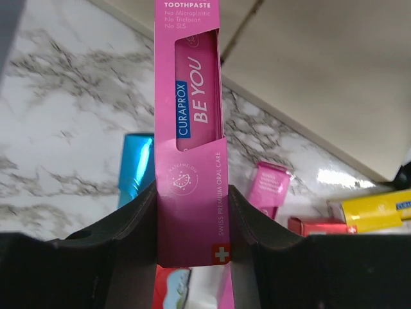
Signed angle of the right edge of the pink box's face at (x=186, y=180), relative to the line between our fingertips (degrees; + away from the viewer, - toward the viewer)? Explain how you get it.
Normal (right, down, forward): [0.06, -0.13, -0.99]
Line between the fingertips: [1.00, 0.00, -0.01]
Result: 4
